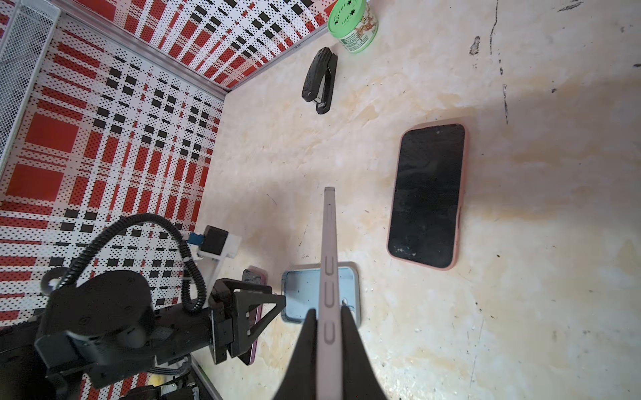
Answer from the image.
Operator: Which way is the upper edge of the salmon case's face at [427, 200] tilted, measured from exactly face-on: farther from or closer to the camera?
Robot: Farther.
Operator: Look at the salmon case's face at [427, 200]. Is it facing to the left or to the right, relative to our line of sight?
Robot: Left.
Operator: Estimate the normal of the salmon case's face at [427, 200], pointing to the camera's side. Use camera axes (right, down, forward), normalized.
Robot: [-0.68, -0.19, -0.71]
